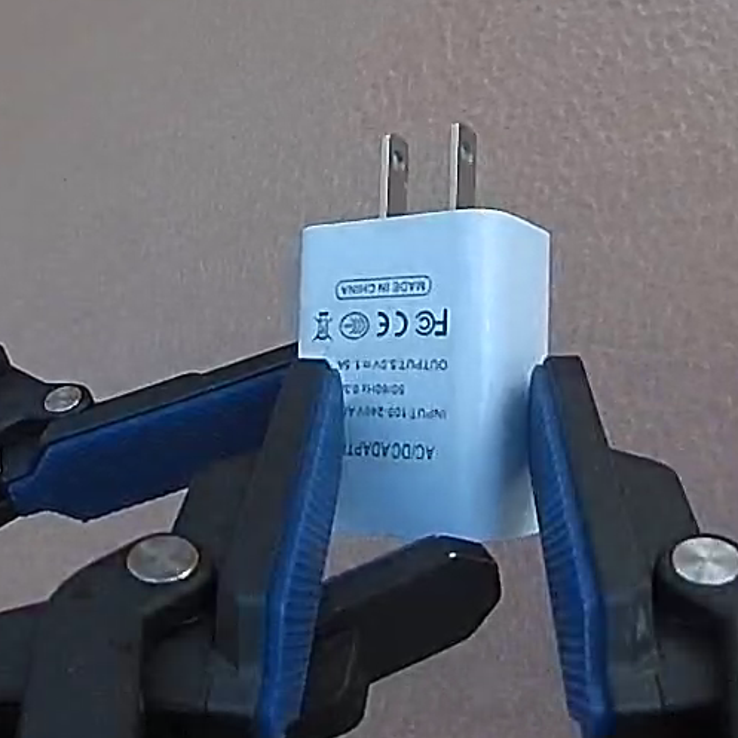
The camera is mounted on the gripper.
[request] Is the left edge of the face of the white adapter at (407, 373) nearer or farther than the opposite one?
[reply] farther
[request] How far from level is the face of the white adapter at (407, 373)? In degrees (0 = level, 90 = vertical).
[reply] 8 degrees
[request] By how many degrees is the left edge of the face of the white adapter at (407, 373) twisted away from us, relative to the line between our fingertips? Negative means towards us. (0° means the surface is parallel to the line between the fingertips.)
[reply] 28
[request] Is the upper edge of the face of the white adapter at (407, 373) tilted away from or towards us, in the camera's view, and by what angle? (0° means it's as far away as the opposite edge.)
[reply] 0 degrees
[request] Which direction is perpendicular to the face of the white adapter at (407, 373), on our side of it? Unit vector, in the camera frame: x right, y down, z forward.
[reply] (-0.53, -0.01, -0.85)
